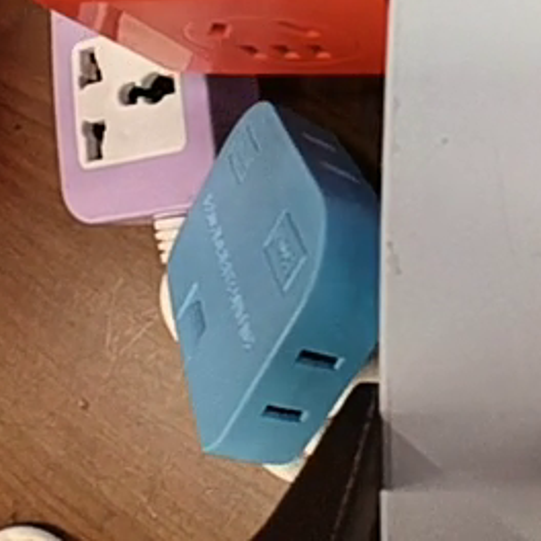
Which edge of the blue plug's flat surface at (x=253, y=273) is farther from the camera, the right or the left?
Left.

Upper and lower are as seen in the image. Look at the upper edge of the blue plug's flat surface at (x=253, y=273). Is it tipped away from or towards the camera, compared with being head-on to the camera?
Away.

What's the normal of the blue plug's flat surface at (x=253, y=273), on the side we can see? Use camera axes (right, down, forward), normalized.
(-0.86, -0.25, -0.44)

